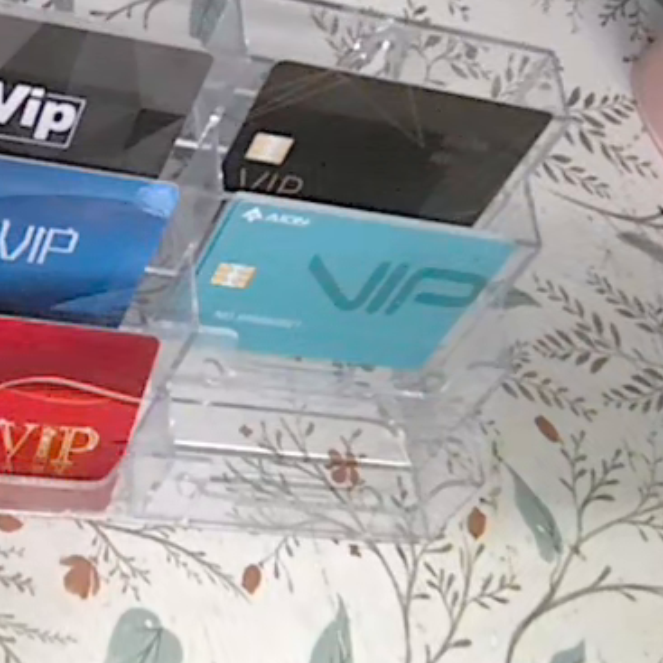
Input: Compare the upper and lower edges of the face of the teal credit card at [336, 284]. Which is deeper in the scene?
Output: lower
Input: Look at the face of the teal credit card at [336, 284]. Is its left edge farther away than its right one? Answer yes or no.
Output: no
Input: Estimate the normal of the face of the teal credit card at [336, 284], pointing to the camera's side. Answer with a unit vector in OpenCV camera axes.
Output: (0.25, 0.77, -0.58)
